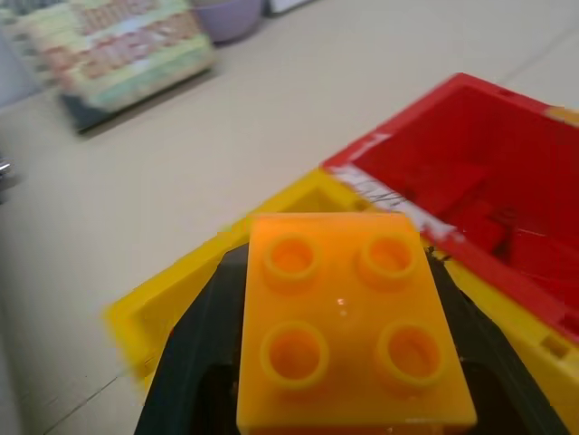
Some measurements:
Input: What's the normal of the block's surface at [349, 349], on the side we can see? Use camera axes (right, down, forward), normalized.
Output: x=0.02, y=-0.54, z=-0.84
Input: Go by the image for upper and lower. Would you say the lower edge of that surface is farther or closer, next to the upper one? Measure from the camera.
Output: Closer
